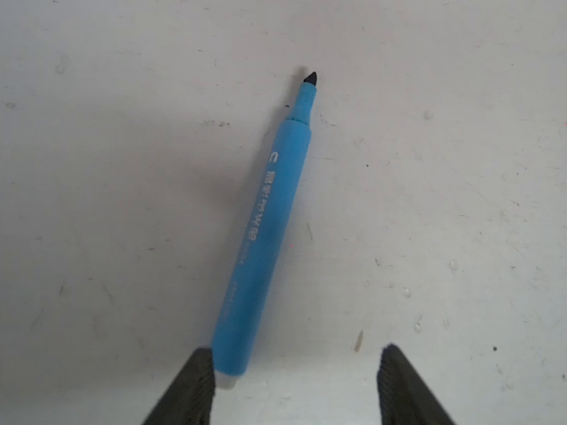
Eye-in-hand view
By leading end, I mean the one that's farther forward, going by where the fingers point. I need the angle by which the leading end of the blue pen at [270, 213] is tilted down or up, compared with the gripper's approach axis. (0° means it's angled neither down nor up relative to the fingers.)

47° up.

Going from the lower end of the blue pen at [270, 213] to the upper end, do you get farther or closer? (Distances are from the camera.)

Farther.

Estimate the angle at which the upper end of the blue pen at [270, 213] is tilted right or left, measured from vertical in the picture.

17° right.

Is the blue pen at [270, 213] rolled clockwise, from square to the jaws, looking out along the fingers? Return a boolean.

True

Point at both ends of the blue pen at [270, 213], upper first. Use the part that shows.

[313, 71] and [222, 374]

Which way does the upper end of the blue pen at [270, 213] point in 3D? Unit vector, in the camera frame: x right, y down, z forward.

x=0.29, y=-0.95, z=0.14

